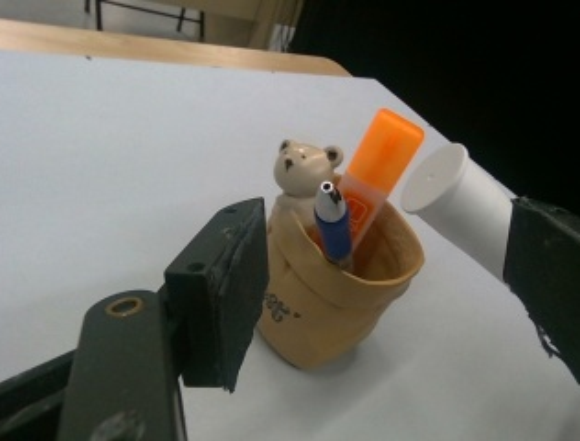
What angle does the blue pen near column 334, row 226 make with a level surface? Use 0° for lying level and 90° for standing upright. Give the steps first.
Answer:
Ends: lower column 342, row 270; upper column 325, row 181
Axis, upper to lower (right, down, forward): [0.18, 0.44, 0.88]
Up: [0.31, -0.72, -0.63]
Result: 54°
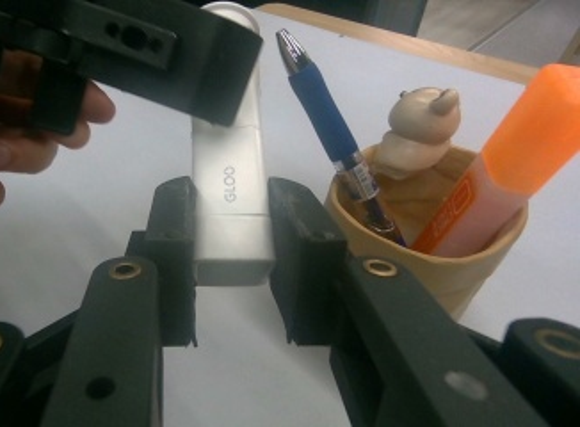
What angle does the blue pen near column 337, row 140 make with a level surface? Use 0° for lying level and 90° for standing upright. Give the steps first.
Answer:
Ends: upper column 282, row 29; lower column 390, row 250
Axis, lower to upper (right, down, forward): [-0.44, -0.81, -0.38]
Up: [0.10, -0.71, -0.69]
Result: 53°
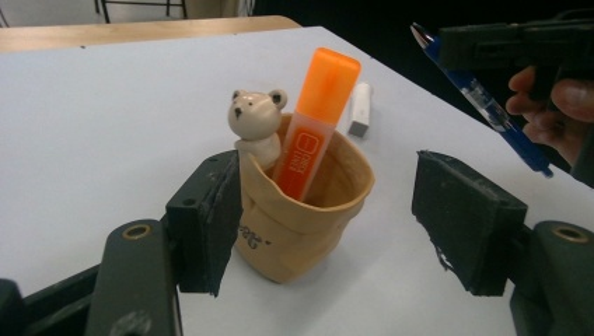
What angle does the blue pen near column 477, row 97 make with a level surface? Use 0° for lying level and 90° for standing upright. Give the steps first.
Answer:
Ends: lower column 552, row 176; upper column 409, row 27
Axis, upper to lower (right, down, forward): [0.76, 0.62, 0.20]
Up: [0.24, -0.71, -0.66]
Result: 23°
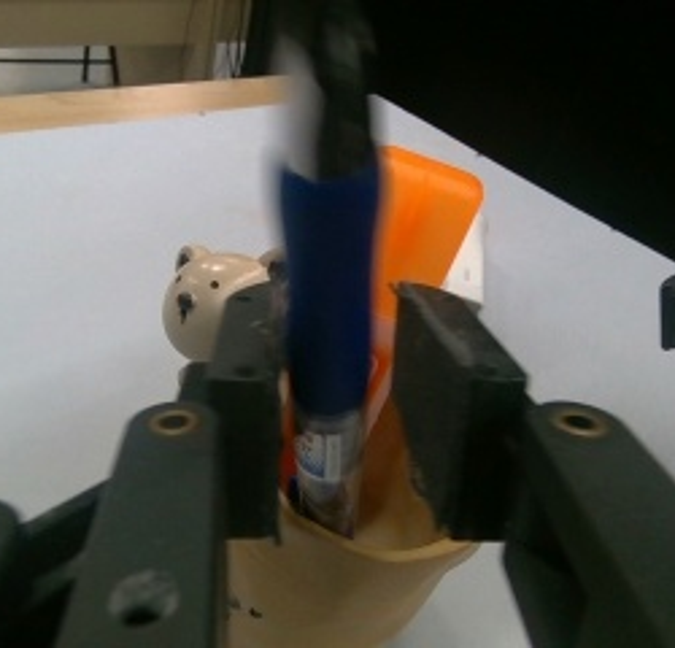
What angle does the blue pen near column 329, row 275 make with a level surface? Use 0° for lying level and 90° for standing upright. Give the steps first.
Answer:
Ends: upper column 333, row 0; lower column 325, row 532
Axis, lower to upper (right, down, forward): [0.02, -0.87, -0.50]
Up: [0.26, -0.75, -0.61]
Result: 73°
